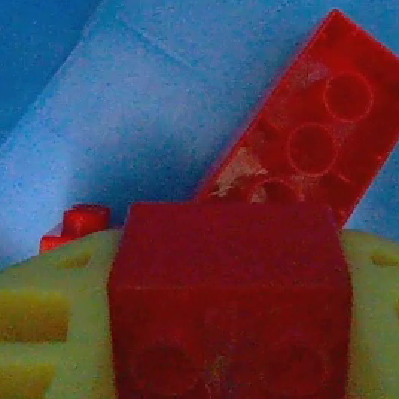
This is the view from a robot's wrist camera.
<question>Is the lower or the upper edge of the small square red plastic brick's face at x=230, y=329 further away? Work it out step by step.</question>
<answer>Normal (right, down, forward): (-0.04, 0.37, -0.93)
Result: Lower.</answer>
